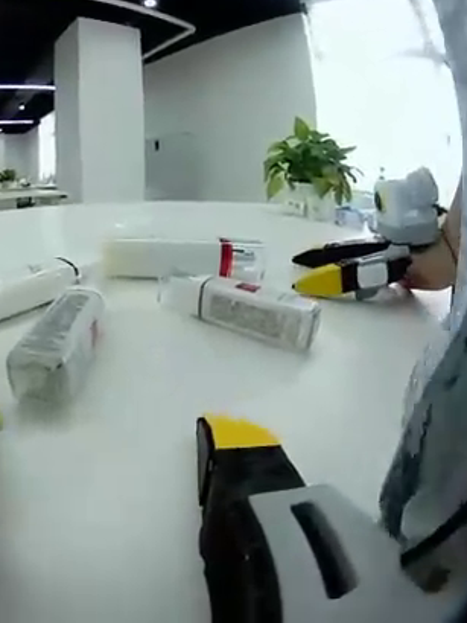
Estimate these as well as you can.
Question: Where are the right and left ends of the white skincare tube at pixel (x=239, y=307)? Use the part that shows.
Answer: (x=317, y=328) and (x=160, y=286)

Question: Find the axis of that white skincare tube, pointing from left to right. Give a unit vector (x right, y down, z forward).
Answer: [0.89, 0.25, -0.39]

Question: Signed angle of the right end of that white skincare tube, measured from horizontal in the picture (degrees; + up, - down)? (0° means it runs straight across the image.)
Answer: -15

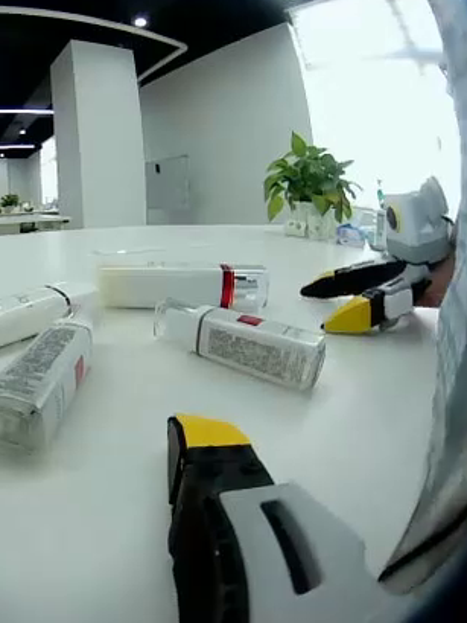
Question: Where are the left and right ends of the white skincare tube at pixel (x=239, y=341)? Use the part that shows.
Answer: (x=155, y=315) and (x=321, y=367)

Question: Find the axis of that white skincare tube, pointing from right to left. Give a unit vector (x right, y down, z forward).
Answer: [-0.88, -0.22, 0.42]

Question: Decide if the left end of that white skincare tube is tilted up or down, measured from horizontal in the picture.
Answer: up

